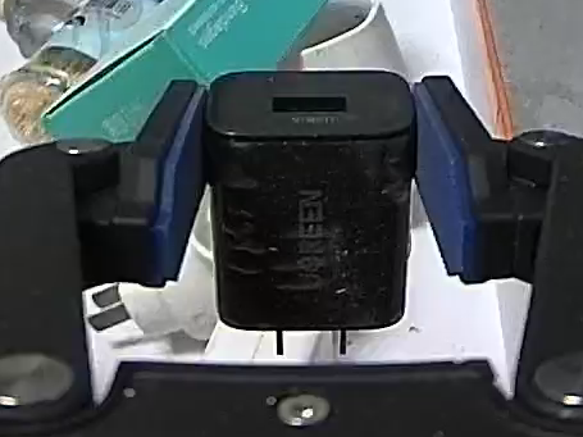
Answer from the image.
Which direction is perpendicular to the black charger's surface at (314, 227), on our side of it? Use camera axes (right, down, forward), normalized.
x=0.00, y=0.47, z=-0.88

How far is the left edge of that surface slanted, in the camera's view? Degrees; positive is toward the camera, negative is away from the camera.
2

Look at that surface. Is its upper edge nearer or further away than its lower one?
nearer

